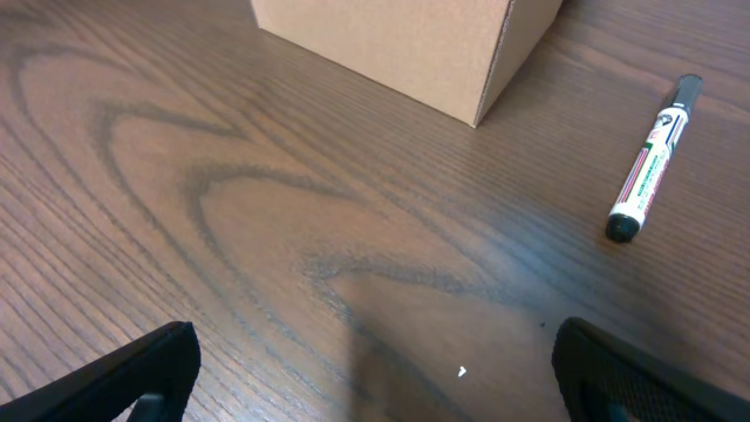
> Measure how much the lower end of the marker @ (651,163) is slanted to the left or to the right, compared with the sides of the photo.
24° left
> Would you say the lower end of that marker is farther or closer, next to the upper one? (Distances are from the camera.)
closer
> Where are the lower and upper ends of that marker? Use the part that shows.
(616,241) and (692,75)
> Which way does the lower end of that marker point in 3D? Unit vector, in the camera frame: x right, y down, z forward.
(-0.59, 0.69, -0.41)
